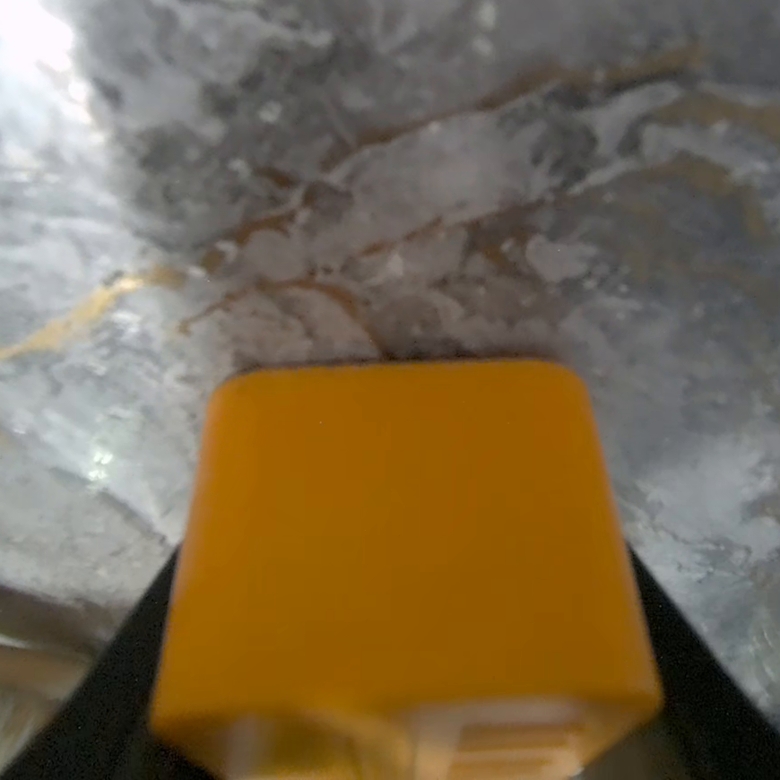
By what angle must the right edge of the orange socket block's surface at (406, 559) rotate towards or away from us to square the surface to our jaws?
turn it towards us by 2°

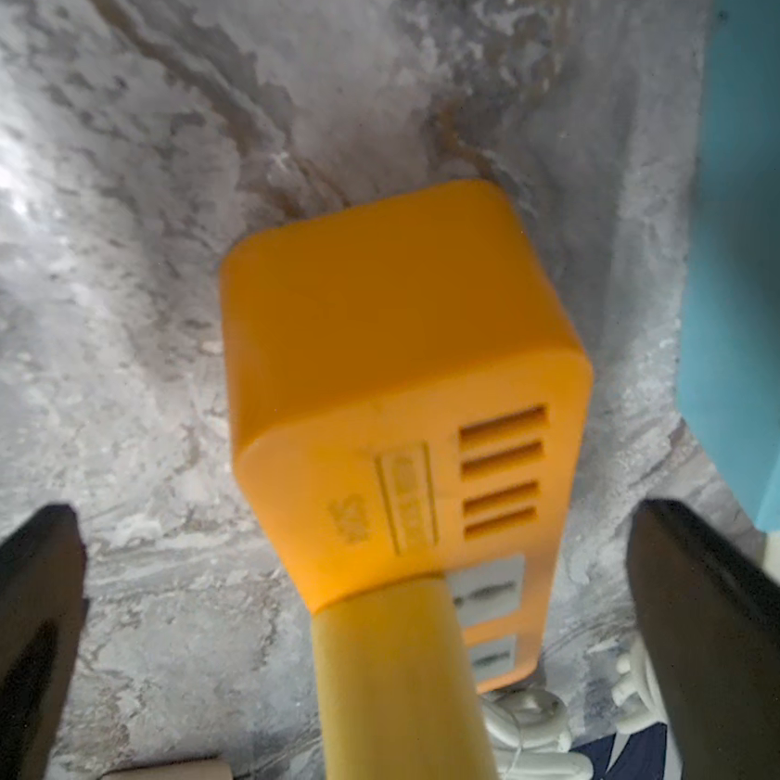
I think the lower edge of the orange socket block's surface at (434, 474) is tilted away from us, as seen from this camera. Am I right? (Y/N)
Y

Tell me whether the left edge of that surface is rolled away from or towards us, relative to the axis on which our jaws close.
towards us

